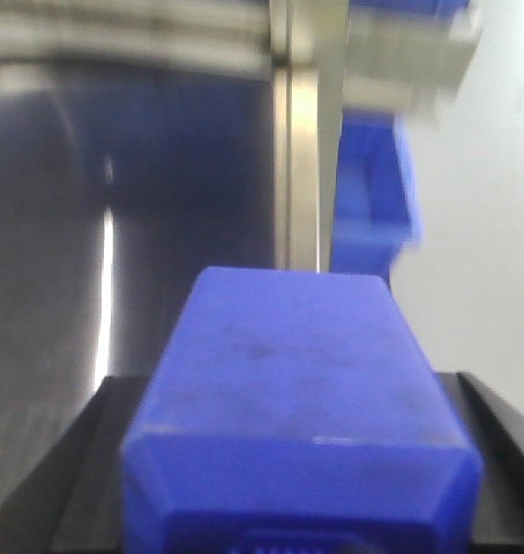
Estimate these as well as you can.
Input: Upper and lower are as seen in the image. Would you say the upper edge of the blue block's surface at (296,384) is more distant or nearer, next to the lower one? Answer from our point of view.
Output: More distant.
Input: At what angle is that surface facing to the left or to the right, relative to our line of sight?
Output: Right by 4°.
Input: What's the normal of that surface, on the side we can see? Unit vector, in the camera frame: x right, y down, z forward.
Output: x=0.01, y=-0.94, z=-0.35
